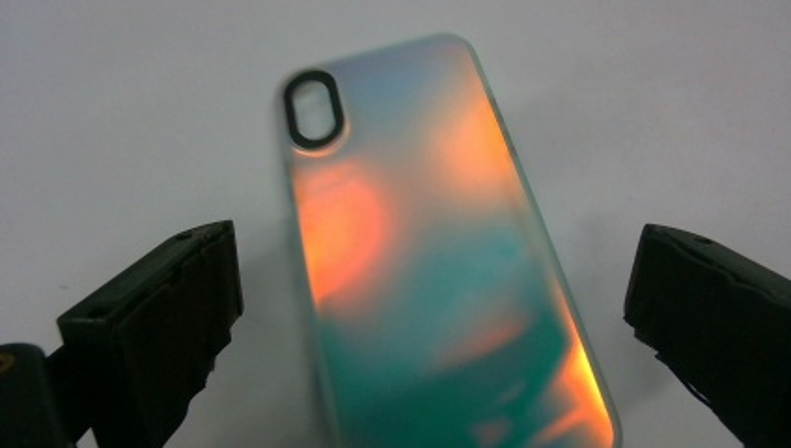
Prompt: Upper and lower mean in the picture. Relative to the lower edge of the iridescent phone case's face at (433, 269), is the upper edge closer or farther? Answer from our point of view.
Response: Farther.

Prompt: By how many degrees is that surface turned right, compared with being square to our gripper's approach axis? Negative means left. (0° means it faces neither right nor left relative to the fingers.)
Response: -5

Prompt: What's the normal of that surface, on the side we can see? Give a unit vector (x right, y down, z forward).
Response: (-0.06, -0.33, -0.94)

